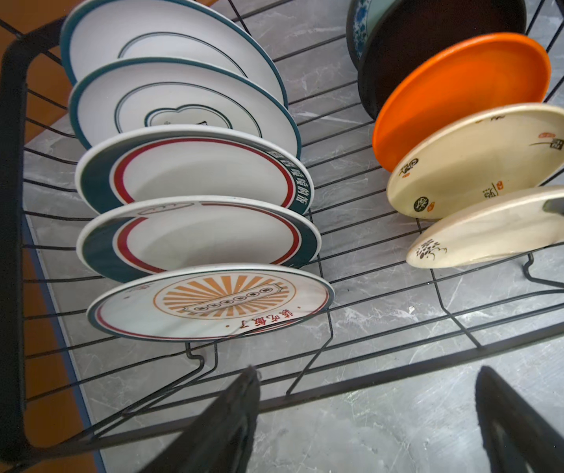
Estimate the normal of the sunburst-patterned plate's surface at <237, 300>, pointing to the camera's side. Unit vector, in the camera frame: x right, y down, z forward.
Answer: (-0.01, 0.79, -0.61)
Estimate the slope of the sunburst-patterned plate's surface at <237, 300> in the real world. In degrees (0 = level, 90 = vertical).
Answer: 64 degrees
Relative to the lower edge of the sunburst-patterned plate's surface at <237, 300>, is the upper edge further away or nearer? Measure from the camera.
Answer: nearer
